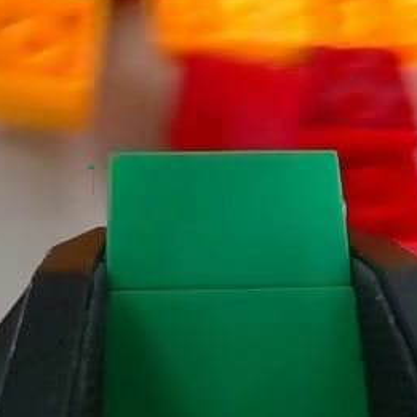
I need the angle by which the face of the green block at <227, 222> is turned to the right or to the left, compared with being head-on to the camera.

3° right.

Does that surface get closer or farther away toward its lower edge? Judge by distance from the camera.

Closer.

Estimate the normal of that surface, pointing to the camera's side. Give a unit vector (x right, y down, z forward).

(0.02, -0.38, -0.93)

